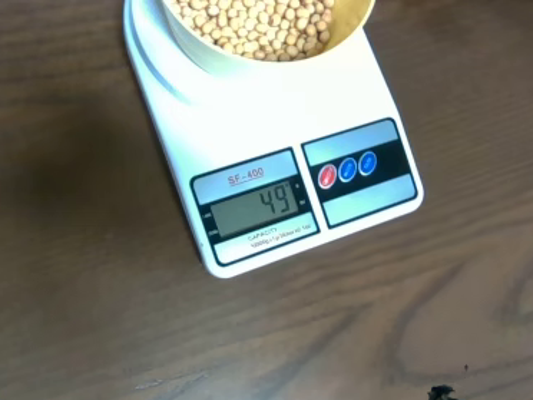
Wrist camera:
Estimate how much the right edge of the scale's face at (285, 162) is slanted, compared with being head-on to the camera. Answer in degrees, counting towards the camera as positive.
-20
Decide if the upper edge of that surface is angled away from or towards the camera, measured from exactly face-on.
away from the camera
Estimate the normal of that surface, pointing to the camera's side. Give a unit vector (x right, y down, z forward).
x=0.29, y=-0.18, z=-0.94
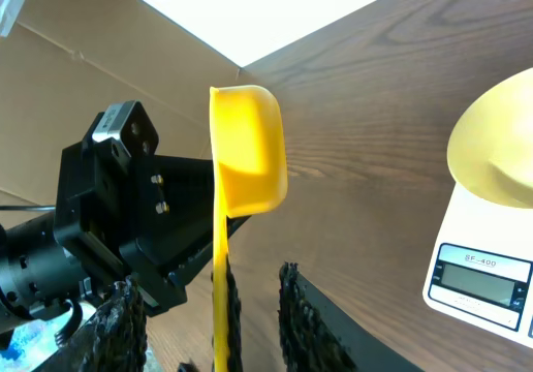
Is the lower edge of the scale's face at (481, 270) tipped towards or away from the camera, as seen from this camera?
towards the camera
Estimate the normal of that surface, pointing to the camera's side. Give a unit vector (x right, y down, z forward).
x=-0.77, y=-0.30, z=-0.56
